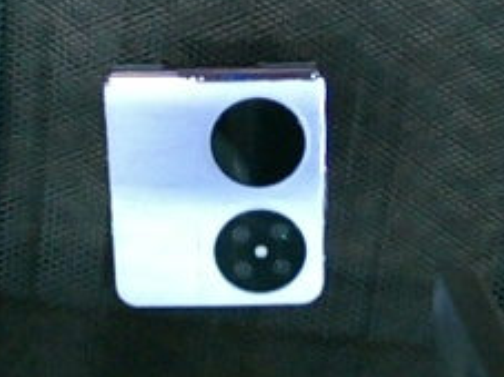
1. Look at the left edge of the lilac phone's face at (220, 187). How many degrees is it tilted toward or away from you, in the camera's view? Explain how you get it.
Normal (right, down, forward): [-0.02, 0.40, -0.92]
Result: Away by 3°
